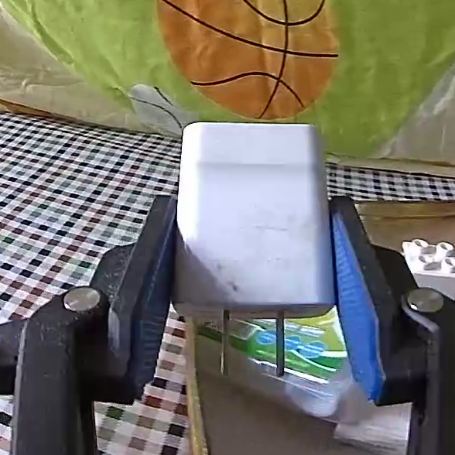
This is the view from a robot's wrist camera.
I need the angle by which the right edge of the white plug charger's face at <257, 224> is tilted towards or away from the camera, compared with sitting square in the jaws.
Away from the camera by 1°

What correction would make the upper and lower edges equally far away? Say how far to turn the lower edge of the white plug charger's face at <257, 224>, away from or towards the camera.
Turn it away from the camera by 17°

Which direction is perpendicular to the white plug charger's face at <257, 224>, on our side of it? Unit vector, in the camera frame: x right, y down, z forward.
[-0.03, -0.29, -0.96]

